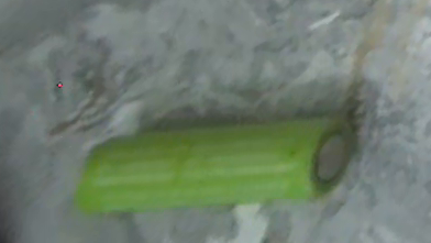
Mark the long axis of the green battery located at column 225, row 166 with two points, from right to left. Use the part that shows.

column 351, row 156 and column 80, row 178

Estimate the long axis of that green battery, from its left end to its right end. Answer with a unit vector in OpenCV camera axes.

[0.74, 0.07, -0.67]

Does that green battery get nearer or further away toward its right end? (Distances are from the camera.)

nearer

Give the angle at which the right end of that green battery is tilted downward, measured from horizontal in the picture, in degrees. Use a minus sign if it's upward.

-5

